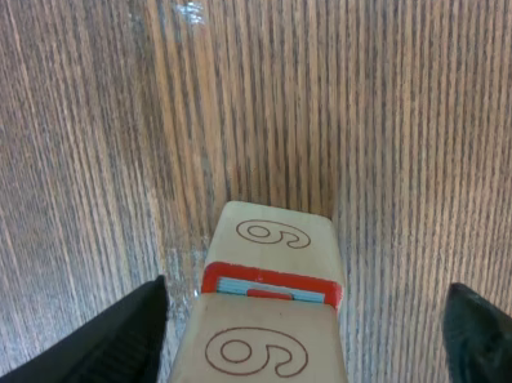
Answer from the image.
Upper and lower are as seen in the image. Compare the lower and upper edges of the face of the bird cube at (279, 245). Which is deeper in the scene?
Upper.
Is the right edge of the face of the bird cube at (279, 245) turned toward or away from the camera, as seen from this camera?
Away.
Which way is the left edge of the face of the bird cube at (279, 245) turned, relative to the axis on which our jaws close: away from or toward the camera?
Toward.
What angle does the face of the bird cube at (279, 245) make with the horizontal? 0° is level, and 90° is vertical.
88 degrees.
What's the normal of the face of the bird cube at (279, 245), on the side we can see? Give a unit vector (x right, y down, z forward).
x=0.16, y=-0.89, z=-0.43
